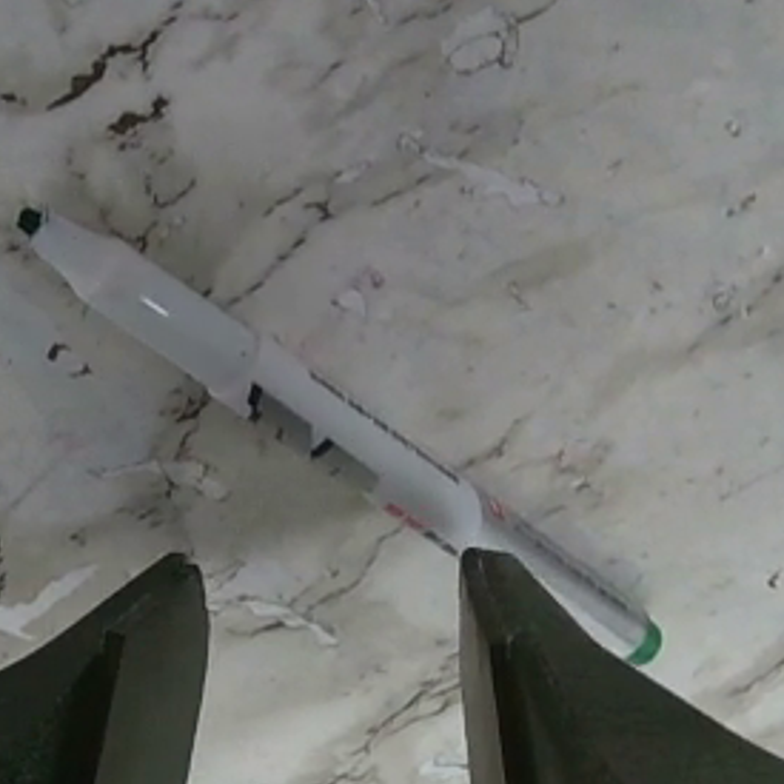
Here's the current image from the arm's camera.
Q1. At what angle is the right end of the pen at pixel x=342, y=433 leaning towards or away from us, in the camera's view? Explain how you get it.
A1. Ends: right x=663, y=640; left x=16, y=222
Axis, left to right (right, down, forward): (0.69, 0.48, 0.54)
Result: Away by 36°

